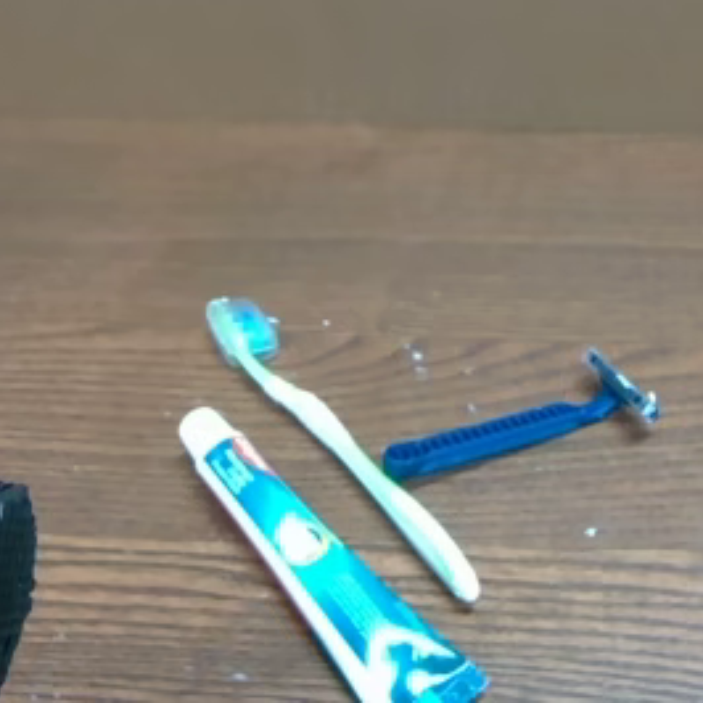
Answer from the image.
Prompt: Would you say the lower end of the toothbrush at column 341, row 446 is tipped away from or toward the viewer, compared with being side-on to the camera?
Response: toward

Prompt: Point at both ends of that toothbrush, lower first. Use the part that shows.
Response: column 481, row 593 and column 207, row 305

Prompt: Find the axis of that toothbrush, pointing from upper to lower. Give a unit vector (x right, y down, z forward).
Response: [0.55, 0.50, -0.67]

